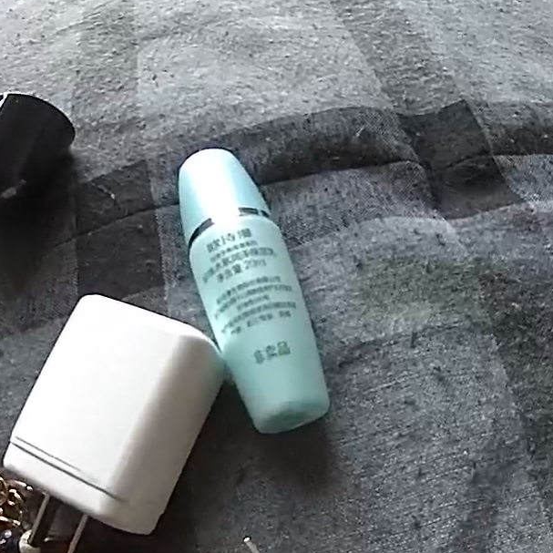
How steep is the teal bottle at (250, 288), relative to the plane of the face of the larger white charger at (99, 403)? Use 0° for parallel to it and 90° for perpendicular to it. 2°
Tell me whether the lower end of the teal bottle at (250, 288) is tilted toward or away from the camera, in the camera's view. toward
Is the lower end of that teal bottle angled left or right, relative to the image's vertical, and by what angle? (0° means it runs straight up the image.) right by 18°
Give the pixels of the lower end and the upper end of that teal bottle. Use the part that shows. (296, 427) and (203, 149)
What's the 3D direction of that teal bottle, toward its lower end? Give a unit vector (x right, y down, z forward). x=0.29, y=0.81, z=-0.51
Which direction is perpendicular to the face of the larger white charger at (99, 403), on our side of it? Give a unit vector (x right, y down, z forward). x=-0.18, y=-0.51, z=-0.84
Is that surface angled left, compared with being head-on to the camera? yes
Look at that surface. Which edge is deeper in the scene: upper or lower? upper
